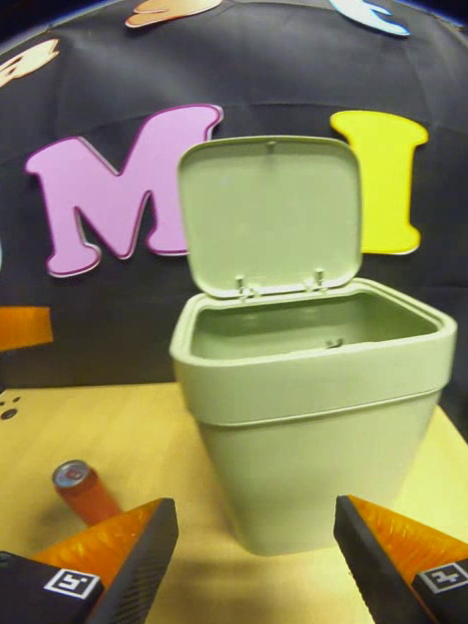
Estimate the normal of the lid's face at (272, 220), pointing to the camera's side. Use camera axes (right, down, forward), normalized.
(0.07, 0.39, -0.92)
